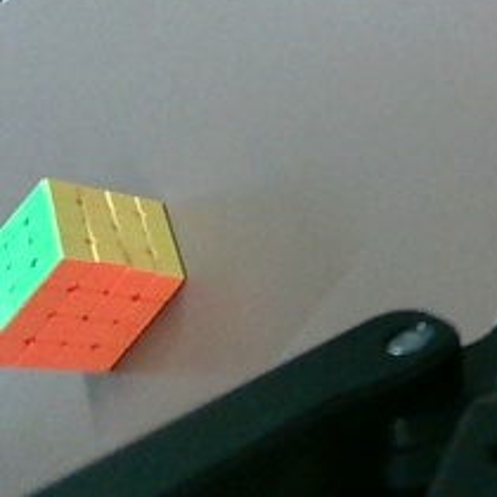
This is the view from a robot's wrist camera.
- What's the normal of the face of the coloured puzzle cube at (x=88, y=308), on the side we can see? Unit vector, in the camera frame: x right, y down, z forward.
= (0.29, 0.64, -0.71)
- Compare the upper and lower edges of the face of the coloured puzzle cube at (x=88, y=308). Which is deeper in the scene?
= Lower.
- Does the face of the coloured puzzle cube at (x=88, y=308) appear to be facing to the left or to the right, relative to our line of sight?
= Right.
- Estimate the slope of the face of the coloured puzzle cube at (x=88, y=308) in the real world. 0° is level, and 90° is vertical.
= 89 degrees.
